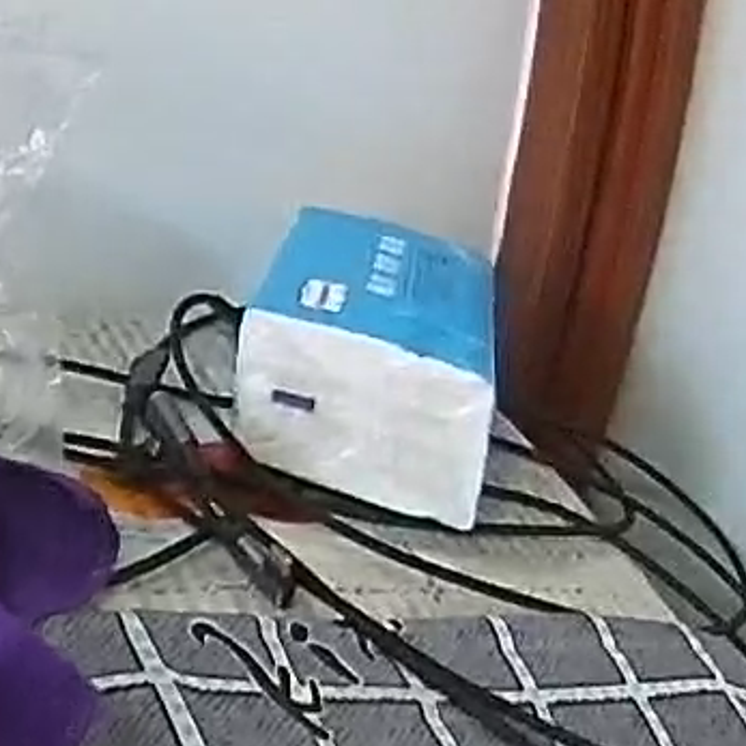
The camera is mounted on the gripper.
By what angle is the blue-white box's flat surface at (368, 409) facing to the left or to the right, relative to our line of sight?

to the left by 5 deg

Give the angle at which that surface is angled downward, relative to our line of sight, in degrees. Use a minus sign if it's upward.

20

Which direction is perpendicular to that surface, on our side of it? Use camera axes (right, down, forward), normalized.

x=-0.08, y=0.31, z=-0.95

